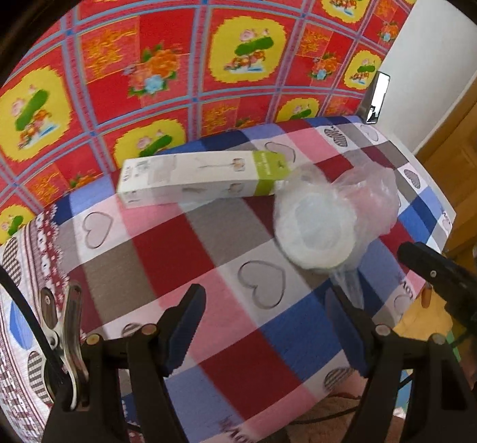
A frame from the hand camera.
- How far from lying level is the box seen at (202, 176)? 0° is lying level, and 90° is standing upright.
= 0 degrees
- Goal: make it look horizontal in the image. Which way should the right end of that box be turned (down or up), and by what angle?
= turn it down by 6 degrees
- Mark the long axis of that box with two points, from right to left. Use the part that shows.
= (289, 170) and (116, 189)
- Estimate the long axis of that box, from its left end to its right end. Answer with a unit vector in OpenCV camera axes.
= x=0.98, y=-0.12, z=0.17
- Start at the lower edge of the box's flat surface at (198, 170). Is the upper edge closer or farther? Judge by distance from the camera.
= farther
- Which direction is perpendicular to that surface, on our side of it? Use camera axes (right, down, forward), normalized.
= x=0.12, y=-0.45, z=-0.89
